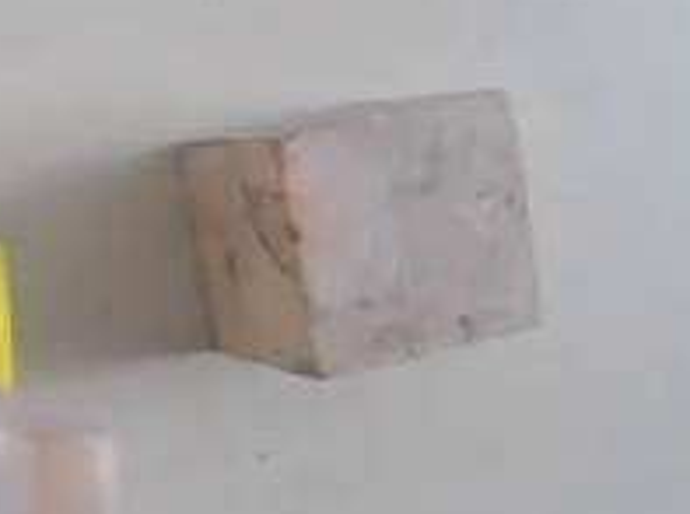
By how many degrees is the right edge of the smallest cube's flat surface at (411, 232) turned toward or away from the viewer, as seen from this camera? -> 30° away from the viewer
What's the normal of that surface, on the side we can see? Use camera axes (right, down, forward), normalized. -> x=0.46, y=0.04, z=-0.89
